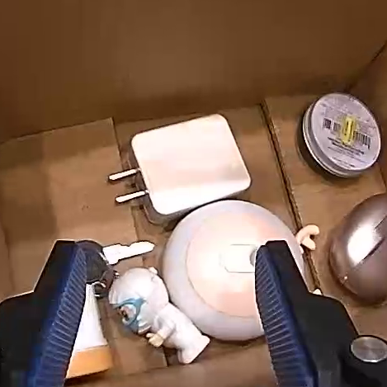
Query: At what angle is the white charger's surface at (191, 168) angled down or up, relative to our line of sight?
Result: up by 19 degrees
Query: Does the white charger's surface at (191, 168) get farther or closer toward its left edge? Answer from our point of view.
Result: closer
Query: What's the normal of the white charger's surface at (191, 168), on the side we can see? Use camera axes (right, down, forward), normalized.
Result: [0.22, -0.27, -0.94]
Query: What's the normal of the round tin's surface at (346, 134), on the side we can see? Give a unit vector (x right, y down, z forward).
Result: [0.27, -0.29, -0.92]
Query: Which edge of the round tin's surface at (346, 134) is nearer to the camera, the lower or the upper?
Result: the lower edge
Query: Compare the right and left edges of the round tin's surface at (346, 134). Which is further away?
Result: the right edge
